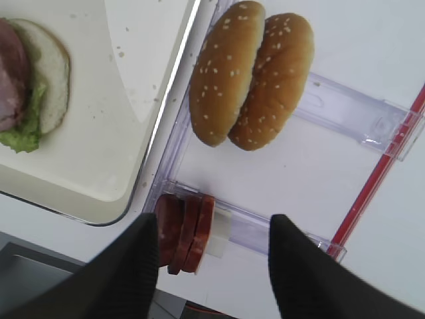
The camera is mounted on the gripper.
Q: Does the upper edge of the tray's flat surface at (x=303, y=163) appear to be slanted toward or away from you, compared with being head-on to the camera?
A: toward me
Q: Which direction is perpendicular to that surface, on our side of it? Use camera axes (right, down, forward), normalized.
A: (-0.06, 0.33, -0.94)
